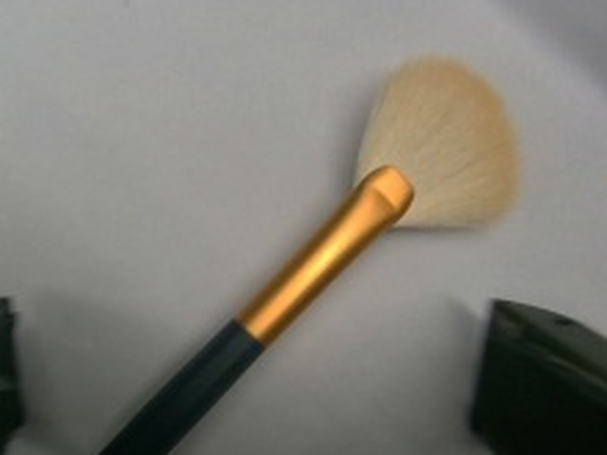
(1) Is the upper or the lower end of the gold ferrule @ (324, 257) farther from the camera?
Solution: The upper end
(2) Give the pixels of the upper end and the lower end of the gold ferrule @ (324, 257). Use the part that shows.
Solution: (401, 175) and (252, 333)
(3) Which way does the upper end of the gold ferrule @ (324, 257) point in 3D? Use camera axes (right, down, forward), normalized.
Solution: [0.66, -0.71, 0.25]
